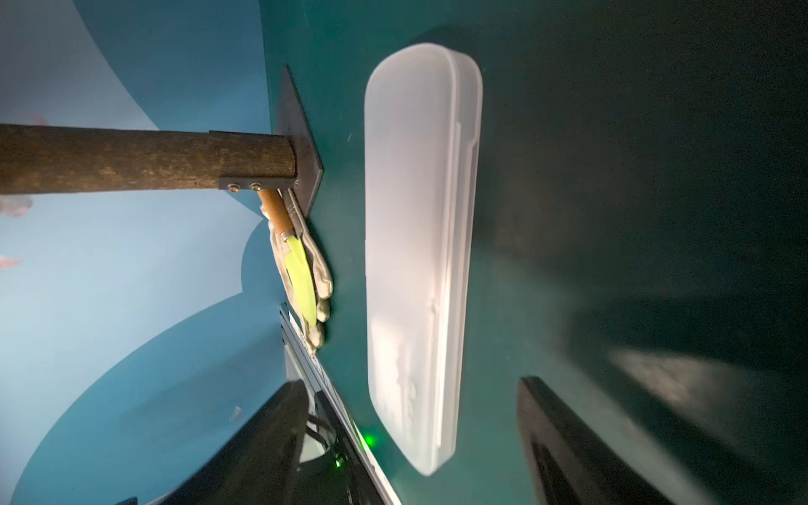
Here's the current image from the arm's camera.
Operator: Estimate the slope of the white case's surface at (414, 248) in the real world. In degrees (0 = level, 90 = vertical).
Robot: 1 deg
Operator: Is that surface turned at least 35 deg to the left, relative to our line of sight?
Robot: yep
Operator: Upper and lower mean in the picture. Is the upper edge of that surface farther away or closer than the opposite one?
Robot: closer
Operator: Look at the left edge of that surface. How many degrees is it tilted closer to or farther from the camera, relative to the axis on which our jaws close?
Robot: 53 deg farther from the camera
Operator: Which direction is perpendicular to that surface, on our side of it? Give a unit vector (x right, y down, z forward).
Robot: [-0.80, 0.15, -0.58]
